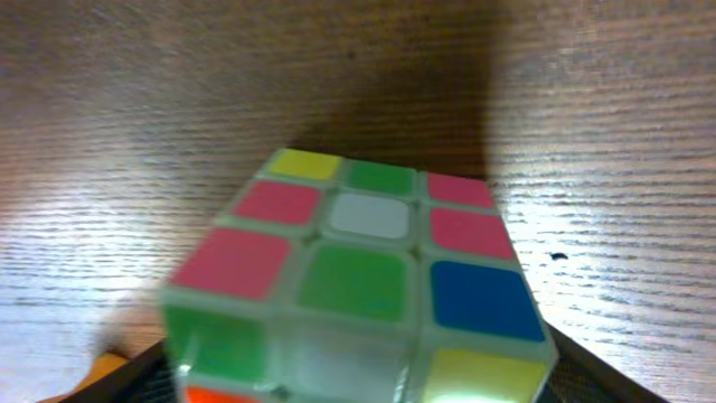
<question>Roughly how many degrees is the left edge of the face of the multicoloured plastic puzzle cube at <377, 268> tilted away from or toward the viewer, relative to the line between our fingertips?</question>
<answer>toward the viewer by 8 degrees</answer>
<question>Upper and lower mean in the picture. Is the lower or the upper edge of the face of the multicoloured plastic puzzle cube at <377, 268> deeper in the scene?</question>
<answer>the upper edge</answer>
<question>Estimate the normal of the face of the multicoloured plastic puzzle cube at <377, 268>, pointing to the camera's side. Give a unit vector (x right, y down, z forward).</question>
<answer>x=0.14, y=-0.81, z=-0.57</answer>
